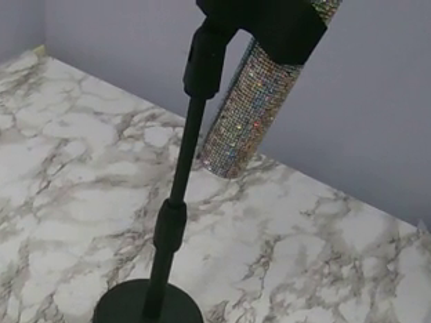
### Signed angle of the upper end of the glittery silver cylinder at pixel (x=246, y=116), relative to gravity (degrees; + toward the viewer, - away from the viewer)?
-2

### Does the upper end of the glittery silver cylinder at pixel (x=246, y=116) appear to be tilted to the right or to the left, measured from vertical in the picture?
right

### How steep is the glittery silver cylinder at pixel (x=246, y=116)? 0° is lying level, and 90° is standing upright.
81 degrees

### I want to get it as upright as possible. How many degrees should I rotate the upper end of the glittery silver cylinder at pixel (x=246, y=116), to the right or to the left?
turn it left by 9 degrees

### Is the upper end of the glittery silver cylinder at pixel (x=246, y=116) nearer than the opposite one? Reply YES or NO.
YES

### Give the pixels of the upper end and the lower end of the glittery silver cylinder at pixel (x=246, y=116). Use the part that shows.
(x=276, y=51) and (x=219, y=175)

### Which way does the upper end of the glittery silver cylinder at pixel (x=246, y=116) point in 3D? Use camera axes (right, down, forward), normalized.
(0.36, -0.79, -0.49)

